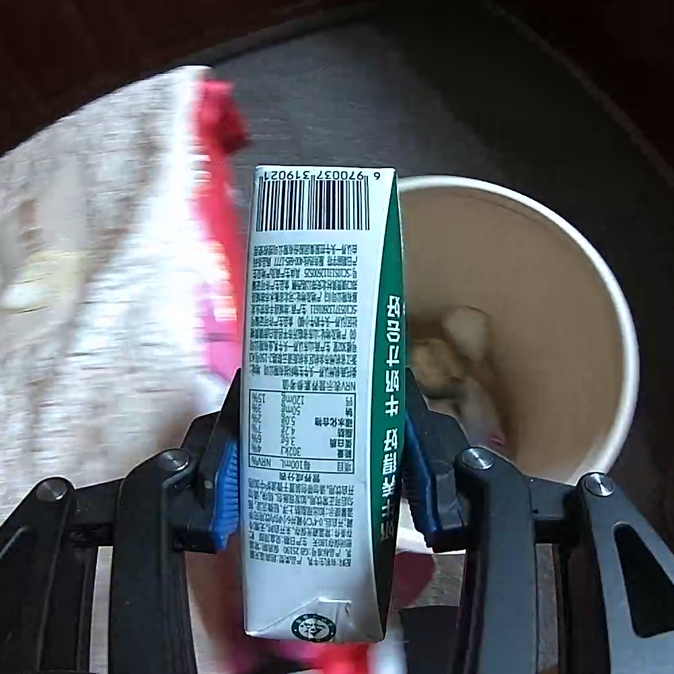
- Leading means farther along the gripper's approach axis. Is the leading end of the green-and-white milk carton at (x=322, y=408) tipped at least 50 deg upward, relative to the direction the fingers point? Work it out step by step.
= Ends: upper (x=319, y=164); lower (x=323, y=646)
Axis, lower to upper (right, down, forward): (-0.02, -1.00, 0.07)
Fingers: (-0.05, -0.39, 0.92)
Result: yep
